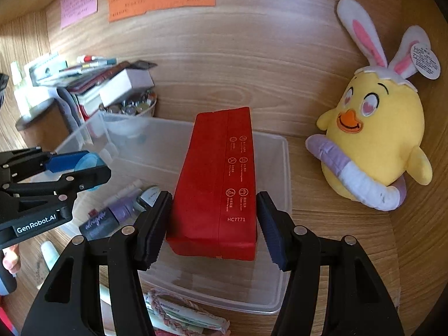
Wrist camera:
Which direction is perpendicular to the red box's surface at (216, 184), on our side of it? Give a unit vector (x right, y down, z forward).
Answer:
(-0.13, -0.62, -0.77)
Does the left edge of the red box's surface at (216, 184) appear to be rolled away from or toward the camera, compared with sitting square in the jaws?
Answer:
away
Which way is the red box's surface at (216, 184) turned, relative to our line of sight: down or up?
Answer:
up
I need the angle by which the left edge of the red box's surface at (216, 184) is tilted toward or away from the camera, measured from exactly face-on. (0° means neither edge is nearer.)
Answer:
11 deg away
